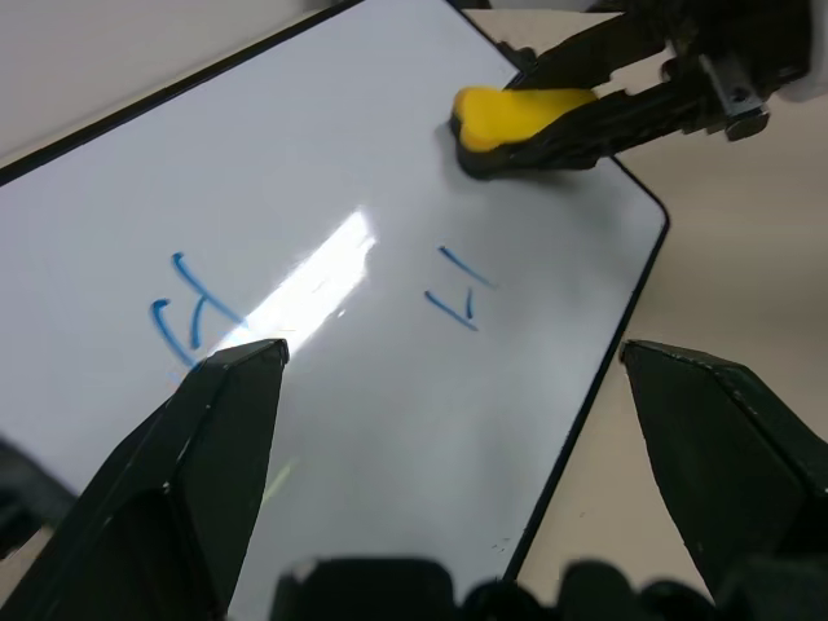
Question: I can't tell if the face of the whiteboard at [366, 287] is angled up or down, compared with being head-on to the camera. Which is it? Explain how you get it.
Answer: Normal (right, down, forward): (0.43, -0.39, -0.81)
Result: up

